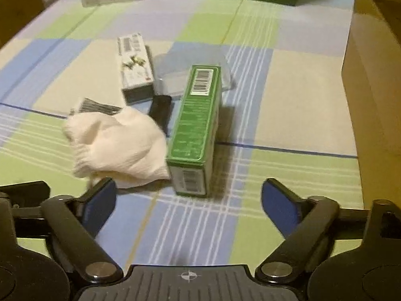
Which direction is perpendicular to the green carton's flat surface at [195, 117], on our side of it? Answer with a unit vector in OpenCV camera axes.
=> (-0.07, -0.60, -0.80)
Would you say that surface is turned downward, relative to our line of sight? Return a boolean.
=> False
